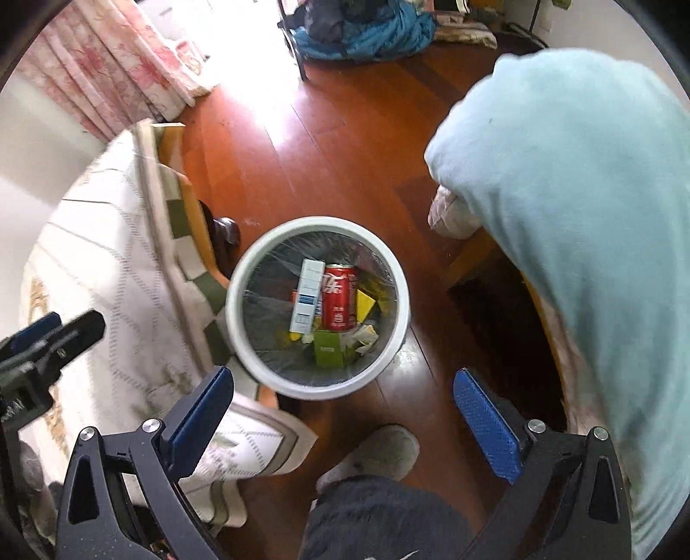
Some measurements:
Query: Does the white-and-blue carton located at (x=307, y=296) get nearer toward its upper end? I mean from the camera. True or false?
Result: true
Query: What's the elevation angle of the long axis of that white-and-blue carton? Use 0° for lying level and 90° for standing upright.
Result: 23 degrees
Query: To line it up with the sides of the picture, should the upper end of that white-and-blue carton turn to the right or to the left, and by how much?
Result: turn it to the left by 11 degrees
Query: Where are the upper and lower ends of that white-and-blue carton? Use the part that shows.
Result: (x=314, y=259) and (x=300, y=334)
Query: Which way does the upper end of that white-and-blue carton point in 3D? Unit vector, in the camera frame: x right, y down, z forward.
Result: (0.22, -0.95, -0.20)
